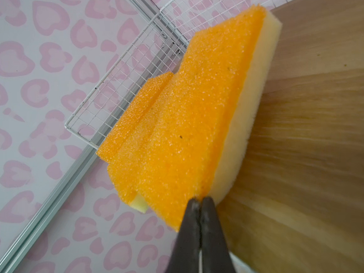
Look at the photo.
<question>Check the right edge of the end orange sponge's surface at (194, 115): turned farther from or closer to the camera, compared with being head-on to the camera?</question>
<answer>Closer to the camera.</answer>
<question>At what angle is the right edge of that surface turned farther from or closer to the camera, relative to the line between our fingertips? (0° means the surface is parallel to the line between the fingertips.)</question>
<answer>49 degrees closer to the camera.</answer>
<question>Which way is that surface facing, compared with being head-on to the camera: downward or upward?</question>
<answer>Upward.</answer>
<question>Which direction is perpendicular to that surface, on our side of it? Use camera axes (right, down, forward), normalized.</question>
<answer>x=-0.79, y=-0.32, z=-0.53</answer>
